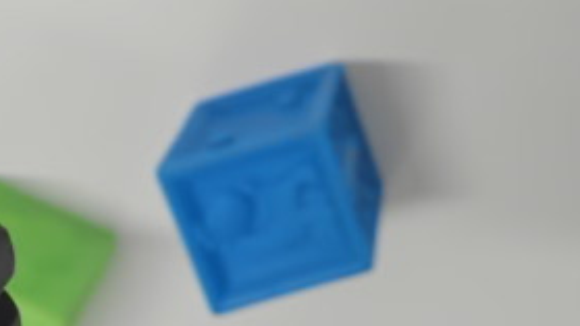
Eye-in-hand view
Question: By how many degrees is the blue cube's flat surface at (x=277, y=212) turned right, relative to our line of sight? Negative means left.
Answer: -8

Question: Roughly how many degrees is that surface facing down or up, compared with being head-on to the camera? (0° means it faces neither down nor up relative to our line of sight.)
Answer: Down by 27 degrees

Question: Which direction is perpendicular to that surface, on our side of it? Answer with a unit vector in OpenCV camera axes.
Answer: x=-0.11, y=0.42, z=-0.90

